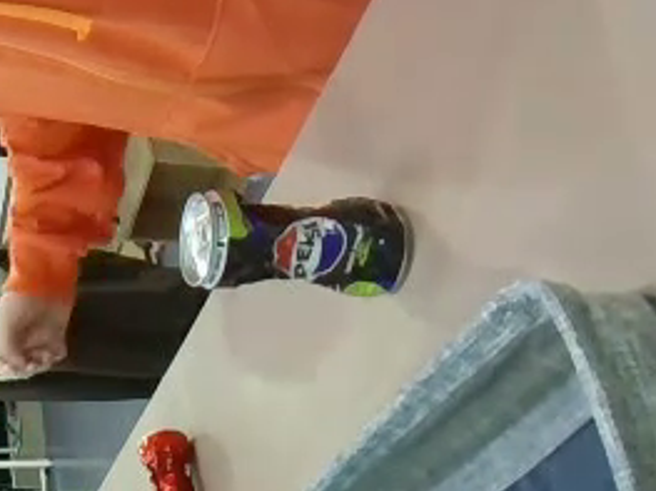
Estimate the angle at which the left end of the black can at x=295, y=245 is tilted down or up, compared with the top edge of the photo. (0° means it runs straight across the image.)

up by 2 degrees

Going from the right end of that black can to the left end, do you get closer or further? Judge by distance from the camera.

closer

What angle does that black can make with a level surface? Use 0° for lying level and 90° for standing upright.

87 degrees

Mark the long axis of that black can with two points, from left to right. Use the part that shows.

x=180, y=242 and x=409, y=251

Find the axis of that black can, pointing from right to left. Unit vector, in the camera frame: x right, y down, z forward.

(-0.87, -0.03, -0.50)

